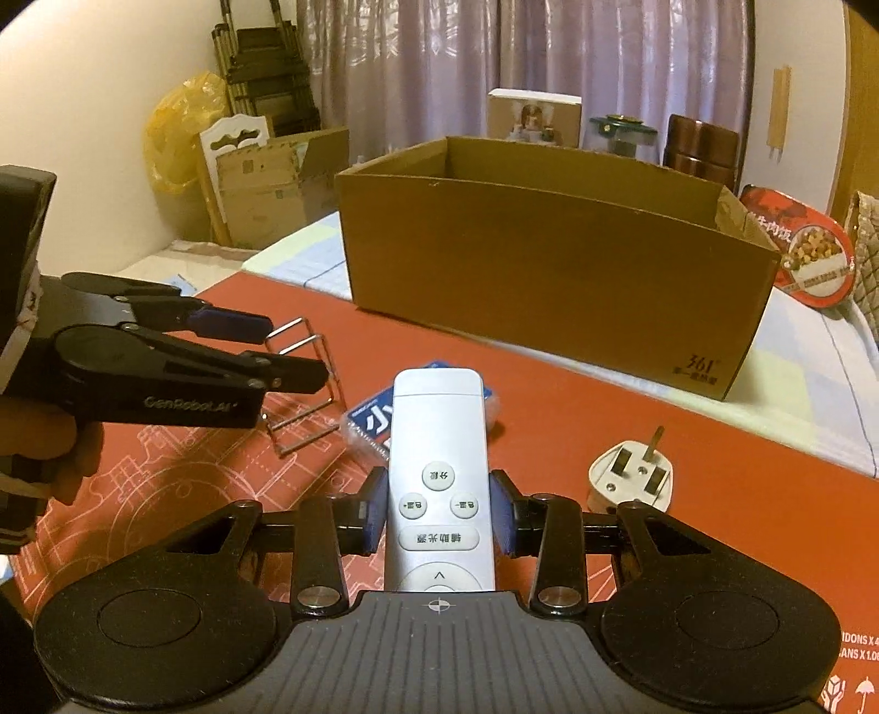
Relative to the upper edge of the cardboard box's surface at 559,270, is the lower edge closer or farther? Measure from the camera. Farther
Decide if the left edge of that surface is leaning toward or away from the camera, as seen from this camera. Away
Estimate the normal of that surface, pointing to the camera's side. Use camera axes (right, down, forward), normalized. x=-0.43, y=0.59, z=-0.69
